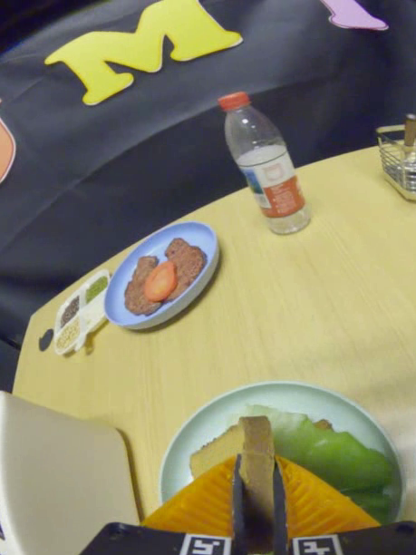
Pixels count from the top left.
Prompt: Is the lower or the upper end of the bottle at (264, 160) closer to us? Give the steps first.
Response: Ends: upper (230, 94); lower (294, 232)
Axis, lower to upper (right, down, forward): [-0.46, -0.71, -0.53]
Result: The upper end.

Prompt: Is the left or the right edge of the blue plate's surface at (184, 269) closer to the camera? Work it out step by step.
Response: Normal (right, down, forward): [-0.49, -0.59, -0.64]
Result: The right edge.

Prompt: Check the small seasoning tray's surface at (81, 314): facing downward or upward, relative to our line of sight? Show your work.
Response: Normal (right, down, forward): [-0.49, -0.62, -0.61]
Result: Upward.

